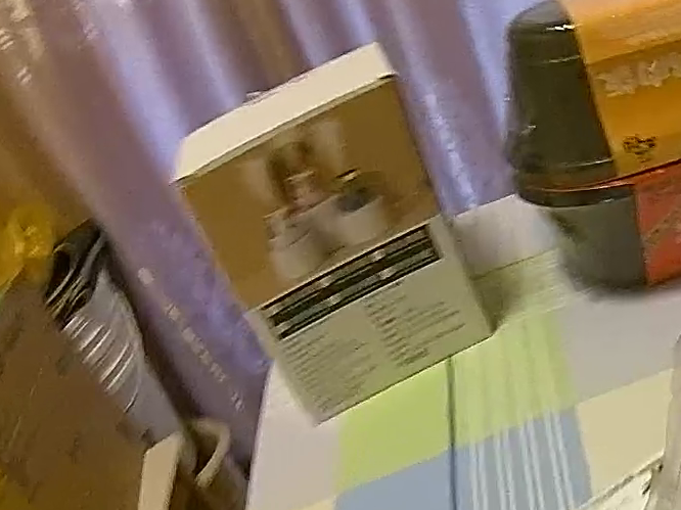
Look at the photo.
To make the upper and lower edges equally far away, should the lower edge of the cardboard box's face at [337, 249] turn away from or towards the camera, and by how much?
turn it 22° towards the camera
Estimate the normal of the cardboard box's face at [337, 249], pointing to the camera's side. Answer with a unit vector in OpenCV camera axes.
[0.09, 0.38, -0.92]
